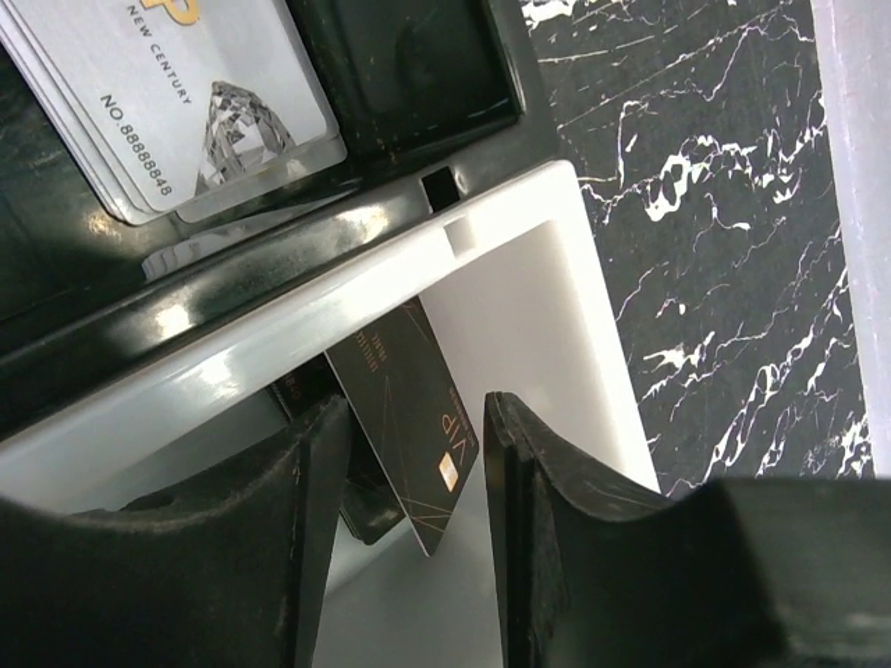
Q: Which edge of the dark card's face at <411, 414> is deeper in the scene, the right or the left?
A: right
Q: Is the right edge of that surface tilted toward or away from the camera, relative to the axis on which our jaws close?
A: away
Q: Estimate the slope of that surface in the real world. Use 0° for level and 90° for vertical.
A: 16°
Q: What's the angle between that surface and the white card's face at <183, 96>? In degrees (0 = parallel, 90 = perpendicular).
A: 17°
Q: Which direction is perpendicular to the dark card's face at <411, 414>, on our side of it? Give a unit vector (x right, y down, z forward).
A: (0.77, -0.01, -0.64)
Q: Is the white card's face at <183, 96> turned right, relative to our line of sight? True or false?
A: true
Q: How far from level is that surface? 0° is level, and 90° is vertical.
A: 1°
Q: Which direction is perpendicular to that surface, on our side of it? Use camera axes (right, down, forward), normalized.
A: (0.57, 0.10, -0.82)
